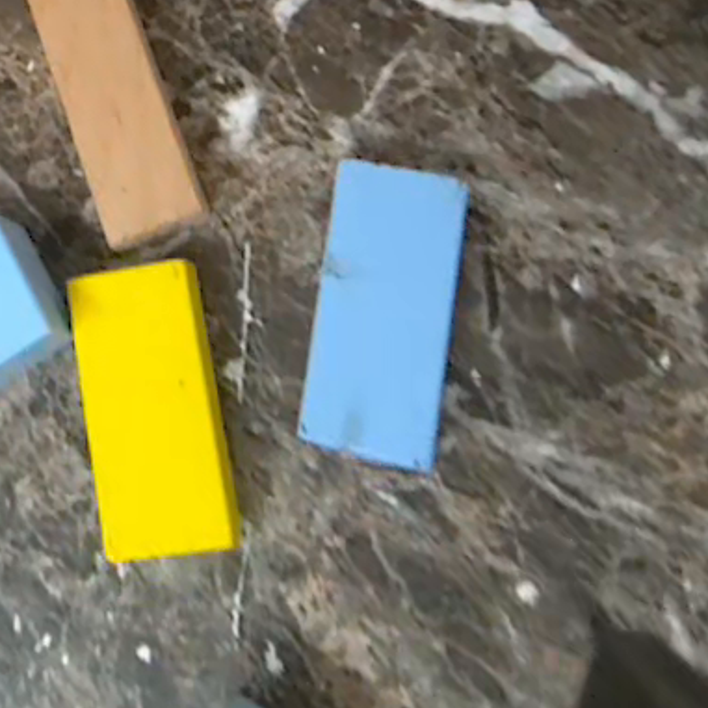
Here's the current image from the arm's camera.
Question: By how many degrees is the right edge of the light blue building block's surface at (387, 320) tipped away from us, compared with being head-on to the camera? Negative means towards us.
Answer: -1

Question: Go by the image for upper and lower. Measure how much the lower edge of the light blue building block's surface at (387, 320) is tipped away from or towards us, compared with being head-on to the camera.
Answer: 3 degrees towards

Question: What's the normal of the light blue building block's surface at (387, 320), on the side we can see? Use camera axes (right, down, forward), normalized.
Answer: [-0.04, -0.03, -1.00]

